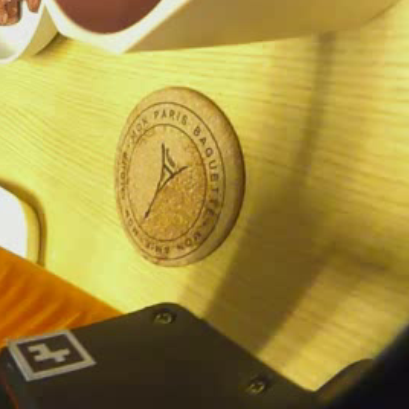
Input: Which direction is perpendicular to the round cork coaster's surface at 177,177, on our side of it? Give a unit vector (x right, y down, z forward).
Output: [-0.71, 0.13, -0.69]
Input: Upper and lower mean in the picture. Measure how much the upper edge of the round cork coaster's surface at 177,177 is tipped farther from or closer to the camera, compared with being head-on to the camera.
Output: closer by 9 deg
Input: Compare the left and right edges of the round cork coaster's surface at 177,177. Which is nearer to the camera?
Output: right
